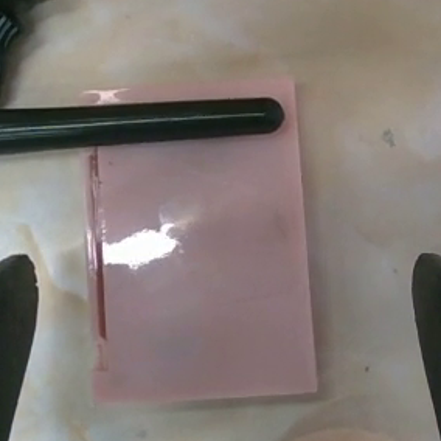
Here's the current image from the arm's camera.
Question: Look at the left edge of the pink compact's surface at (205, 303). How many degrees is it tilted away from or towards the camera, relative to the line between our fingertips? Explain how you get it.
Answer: Normal (right, down, forward): [0.03, -0.10, -0.99]
Line between the fingertips: [1.00, 0.01, -0.02]
Result: 3° towards

